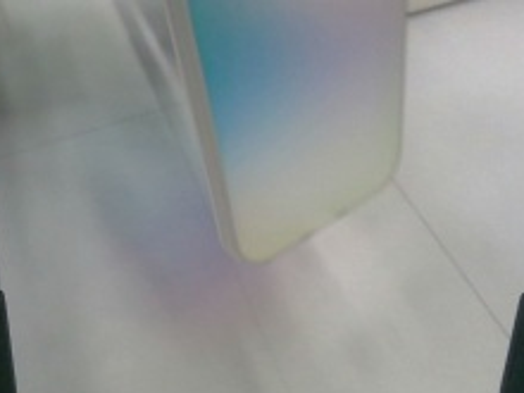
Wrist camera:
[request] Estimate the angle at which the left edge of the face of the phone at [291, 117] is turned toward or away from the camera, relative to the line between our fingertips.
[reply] toward the camera by 33 degrees
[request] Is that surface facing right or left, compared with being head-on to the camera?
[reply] right
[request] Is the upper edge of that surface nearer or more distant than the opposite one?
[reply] nearer
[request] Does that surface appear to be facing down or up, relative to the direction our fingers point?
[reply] down
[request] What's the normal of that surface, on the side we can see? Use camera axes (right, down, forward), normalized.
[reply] [0.62, 0.33, -0.71]
